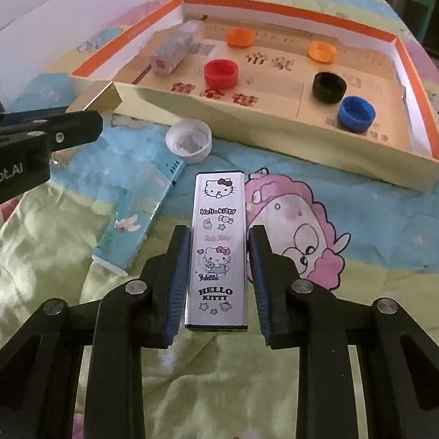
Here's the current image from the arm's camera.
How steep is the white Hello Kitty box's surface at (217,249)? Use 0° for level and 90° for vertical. 3°
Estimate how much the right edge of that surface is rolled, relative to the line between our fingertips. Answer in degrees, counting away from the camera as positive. -3
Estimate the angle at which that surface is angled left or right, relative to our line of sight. left by 3°
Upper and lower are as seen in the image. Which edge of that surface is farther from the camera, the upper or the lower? upper
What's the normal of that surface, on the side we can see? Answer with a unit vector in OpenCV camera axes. x=-0.05, y=-0.45, z=-0.89
